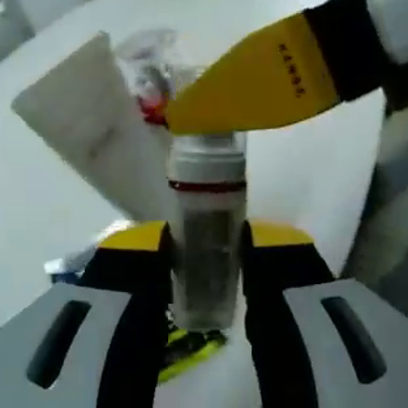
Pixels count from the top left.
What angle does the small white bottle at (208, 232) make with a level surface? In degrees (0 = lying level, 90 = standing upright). 52°
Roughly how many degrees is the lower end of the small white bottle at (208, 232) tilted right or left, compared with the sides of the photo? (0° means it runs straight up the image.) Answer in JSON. {"direction": "left", "degrees": 3}
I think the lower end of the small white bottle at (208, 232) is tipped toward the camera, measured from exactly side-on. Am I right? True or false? false
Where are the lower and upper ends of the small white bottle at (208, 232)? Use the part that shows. (201, 331) and (212, 132)
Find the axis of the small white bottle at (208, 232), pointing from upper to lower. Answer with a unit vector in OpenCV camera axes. x=-0.04, y=0.90, z=0.42
